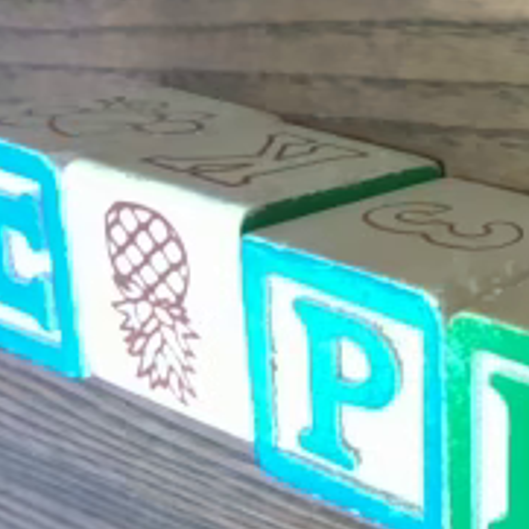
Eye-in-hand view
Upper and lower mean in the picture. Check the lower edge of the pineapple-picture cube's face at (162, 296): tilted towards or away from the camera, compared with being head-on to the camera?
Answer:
Away from the camera
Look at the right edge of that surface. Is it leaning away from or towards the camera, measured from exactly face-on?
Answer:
Towards the camera
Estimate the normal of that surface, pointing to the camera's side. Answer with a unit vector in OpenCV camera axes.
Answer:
(-0.80, 0.25, -0.54)
